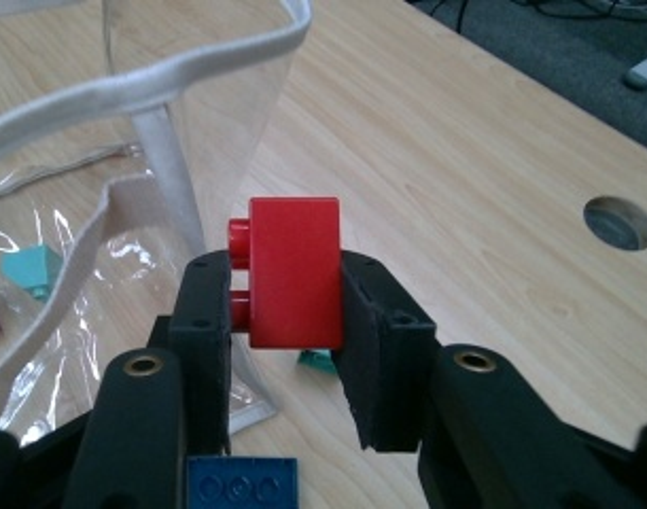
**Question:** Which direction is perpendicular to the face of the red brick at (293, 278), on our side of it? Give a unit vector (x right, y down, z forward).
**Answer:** [0.15, -0.14, -0.98]

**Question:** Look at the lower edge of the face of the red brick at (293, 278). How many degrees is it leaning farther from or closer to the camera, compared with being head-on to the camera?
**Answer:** 5° closer to the camera

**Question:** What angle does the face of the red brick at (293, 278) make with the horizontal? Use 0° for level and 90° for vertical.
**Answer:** 21°

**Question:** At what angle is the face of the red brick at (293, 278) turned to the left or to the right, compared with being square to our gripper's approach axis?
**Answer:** 2° to the left

